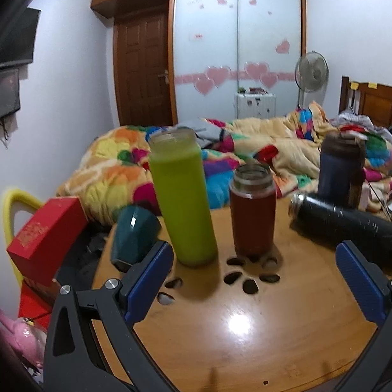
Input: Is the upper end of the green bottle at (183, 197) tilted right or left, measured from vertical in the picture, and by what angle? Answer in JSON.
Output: {"direction": "left", "degrees": 10}
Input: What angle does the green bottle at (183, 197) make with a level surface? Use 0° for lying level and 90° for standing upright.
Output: 88°
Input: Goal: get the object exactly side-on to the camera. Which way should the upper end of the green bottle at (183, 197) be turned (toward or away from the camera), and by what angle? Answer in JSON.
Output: {"turn": "away", "degrees": 32}
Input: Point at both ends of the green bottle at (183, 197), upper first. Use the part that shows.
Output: (174, 129) and (198, 265)
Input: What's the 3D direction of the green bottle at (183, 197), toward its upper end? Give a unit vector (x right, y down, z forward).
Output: [-0.13, -0.87, -0.48]
